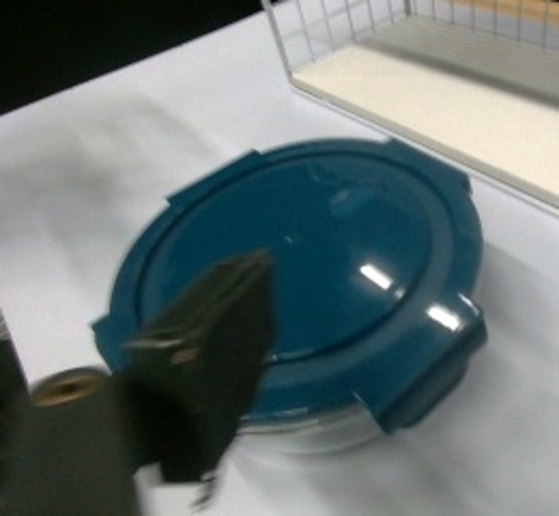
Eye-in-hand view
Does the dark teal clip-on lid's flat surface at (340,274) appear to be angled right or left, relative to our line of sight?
left
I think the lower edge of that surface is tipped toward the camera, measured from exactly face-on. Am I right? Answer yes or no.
yes
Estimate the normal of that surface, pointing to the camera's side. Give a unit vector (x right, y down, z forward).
(-0.29, -0.66, -0.69)
